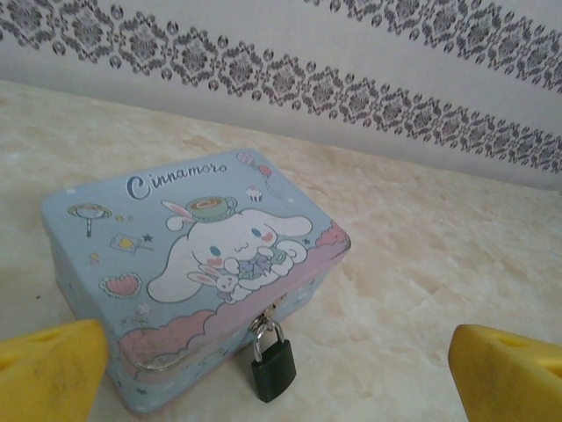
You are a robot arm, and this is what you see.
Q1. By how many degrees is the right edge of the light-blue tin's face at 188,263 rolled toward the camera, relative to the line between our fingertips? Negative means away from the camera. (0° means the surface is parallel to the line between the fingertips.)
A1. -19

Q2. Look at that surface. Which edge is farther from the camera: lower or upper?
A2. the upper edge

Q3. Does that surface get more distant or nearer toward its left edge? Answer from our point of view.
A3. nearer

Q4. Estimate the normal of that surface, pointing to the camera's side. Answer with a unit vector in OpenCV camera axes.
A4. (0.33, -0.70, -0.63)

